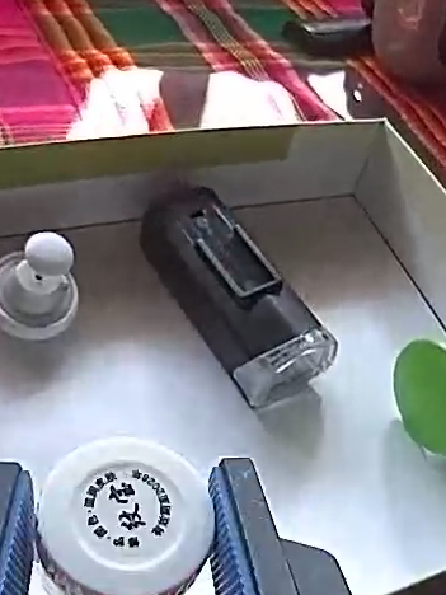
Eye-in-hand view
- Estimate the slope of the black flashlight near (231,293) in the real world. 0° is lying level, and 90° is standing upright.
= 2 deg
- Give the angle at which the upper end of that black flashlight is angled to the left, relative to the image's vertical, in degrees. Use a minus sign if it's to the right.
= 36
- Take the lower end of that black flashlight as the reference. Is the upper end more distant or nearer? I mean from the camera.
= more distant
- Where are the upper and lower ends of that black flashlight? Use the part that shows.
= (159,196) and (301,392)
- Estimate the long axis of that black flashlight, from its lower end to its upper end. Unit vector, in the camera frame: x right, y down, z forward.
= [-0.52, -0.72, 0.45]
